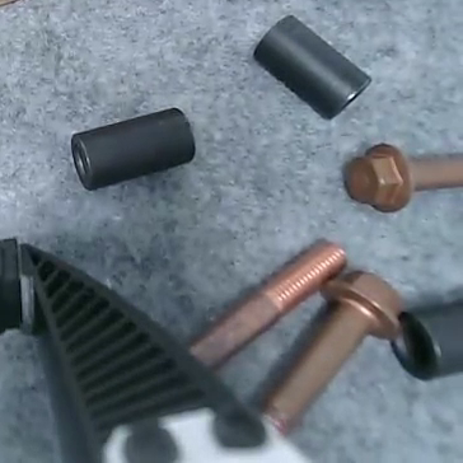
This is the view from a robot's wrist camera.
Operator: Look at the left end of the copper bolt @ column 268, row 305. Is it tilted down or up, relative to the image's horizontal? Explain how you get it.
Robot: Ends: left column 198, row 361; right column 340, row 248
Result: Down.
